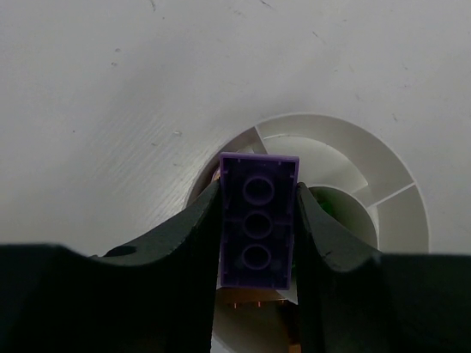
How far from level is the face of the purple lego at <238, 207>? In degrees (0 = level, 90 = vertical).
15°
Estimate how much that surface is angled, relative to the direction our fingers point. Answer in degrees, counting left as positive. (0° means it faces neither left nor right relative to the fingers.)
0
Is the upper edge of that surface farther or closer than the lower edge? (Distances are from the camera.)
closer
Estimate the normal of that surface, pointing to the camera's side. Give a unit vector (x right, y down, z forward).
x=-0.12, y=0.20, z=-0.97
